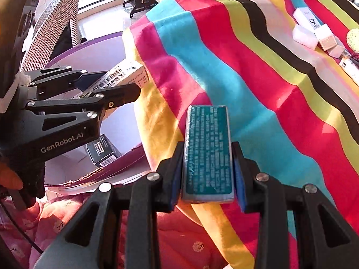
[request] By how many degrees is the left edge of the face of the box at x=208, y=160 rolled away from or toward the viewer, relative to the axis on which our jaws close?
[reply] 0°
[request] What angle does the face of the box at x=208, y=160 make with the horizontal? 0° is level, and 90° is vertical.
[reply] 6°
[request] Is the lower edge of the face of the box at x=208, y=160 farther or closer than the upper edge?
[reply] closer
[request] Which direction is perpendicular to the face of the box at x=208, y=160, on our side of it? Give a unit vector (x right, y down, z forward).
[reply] (-0.14, -0.49, -0.86)
